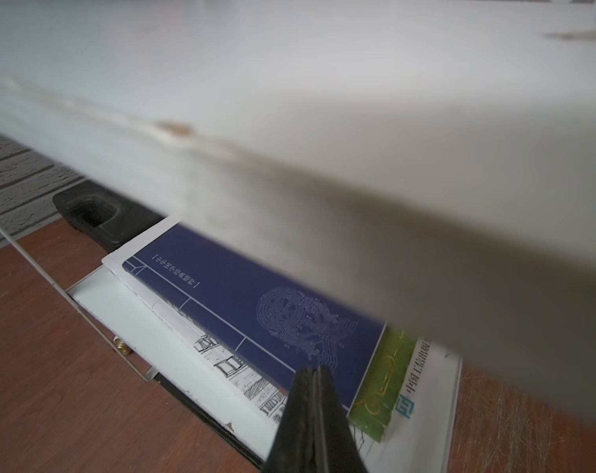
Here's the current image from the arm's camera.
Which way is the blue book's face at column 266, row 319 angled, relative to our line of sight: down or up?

up

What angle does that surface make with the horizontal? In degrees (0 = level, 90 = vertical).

3 degrees

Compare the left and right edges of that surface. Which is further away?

left

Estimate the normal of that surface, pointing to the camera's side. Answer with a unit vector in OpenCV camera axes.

(-0.09, -0.69, -0.72)

